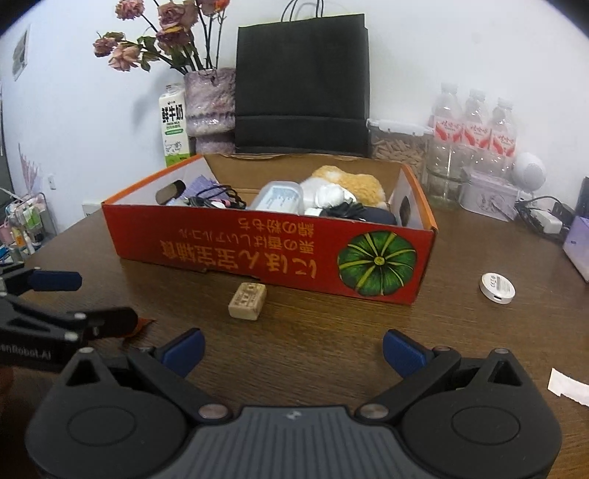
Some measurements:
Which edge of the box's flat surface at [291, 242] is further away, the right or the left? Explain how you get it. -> Normal (right, down, forward): (-0.26, 0.50, -0.83)
Result: Left.
